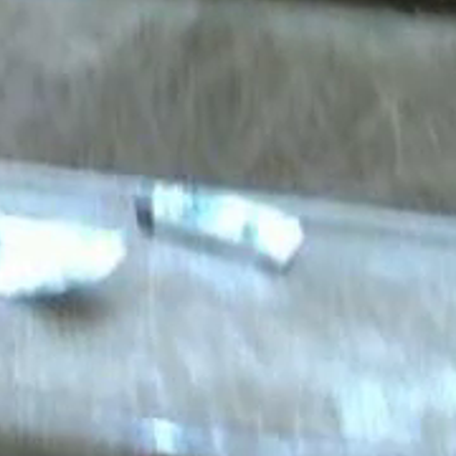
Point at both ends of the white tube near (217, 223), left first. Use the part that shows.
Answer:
(135, 203) and (302, 243)
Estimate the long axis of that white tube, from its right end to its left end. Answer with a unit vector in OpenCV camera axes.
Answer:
x=-0.93, y=-0.17, z=0.32
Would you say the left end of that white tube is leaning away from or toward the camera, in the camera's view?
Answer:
Away.
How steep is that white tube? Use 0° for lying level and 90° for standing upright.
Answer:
25 degrees.
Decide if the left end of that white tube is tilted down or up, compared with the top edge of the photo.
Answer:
Up.
